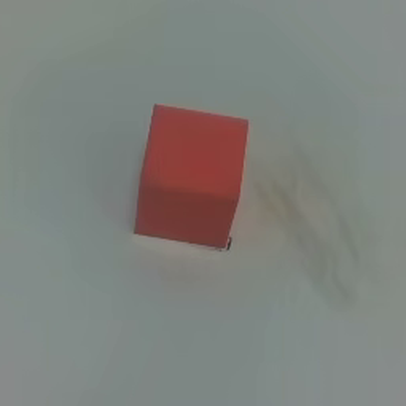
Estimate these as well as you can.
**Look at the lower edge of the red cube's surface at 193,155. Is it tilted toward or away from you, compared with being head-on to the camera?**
toward me

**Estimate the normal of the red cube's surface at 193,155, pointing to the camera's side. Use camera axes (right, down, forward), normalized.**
x=0.08, y=-0.44, z=-0.90

